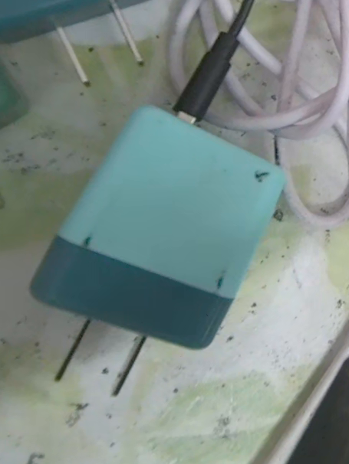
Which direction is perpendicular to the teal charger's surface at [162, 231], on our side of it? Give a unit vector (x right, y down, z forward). x=0.05, y=0.12, z=-0.99
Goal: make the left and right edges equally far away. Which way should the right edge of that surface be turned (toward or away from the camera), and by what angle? Turn it 2° toward the camera.
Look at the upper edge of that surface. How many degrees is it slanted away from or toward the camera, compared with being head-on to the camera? 7° toward.
